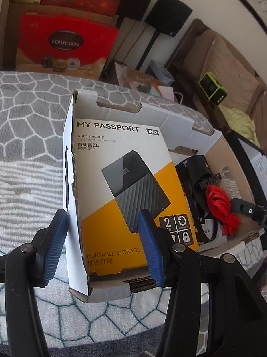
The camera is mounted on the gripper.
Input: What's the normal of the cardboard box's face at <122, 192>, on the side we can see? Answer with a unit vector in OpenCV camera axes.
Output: [0.37, -0.49, -0.79]
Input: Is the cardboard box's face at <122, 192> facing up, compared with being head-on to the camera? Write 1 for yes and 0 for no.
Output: 1
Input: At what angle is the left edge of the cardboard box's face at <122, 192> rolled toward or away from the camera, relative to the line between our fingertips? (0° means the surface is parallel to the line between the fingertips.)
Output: 13° toward
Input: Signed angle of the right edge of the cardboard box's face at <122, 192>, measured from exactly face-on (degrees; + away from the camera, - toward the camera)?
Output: 21
